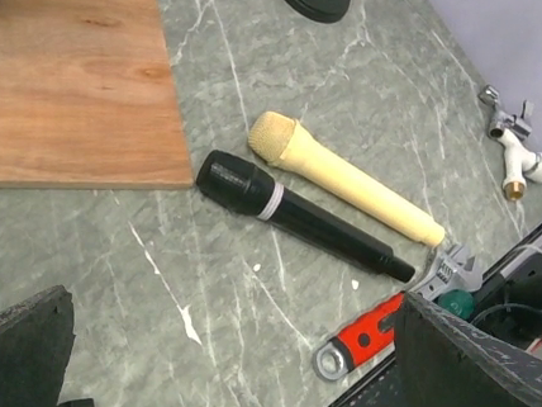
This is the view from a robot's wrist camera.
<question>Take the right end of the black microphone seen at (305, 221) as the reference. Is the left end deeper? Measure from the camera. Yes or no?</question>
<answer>No.</answer>
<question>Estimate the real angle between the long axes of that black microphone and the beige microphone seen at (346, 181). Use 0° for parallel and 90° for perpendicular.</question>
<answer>2 degrees.</answer>
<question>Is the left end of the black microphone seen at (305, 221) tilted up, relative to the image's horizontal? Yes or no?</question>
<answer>Yes.</answer>
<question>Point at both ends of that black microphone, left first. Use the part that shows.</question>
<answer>(202, 166) and (412, 278)</answer>
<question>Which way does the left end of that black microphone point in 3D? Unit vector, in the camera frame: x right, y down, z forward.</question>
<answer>x=-0.82, y=-0.44, z=-0.36</answer>
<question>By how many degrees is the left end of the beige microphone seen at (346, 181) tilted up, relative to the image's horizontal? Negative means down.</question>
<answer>32</answer>
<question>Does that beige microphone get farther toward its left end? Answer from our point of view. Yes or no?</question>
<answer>No.</answer>
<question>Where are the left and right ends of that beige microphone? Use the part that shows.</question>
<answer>(254, 122) and (441, 241)</answer>
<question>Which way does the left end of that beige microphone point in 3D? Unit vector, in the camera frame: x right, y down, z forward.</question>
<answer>x=-0.81, y=-0.47, z=-0.36</answer>
